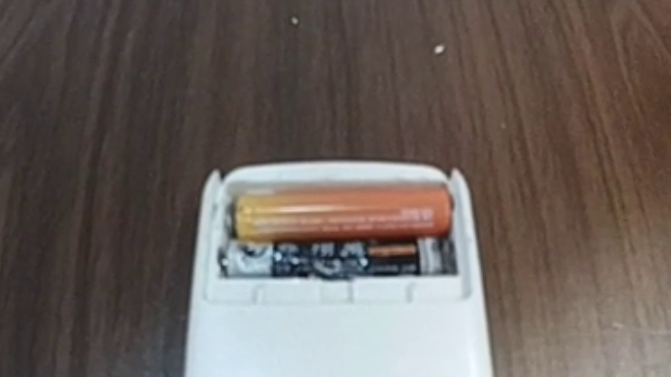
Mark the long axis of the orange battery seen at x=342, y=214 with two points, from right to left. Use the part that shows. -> x=451, y=211 and x=234, y=218
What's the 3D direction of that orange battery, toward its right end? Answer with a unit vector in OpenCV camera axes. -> [1.00, -0.03, 0.00]
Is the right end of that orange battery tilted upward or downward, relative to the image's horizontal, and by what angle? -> 2° upward
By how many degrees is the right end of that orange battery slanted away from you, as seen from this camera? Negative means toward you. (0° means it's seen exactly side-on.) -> 0
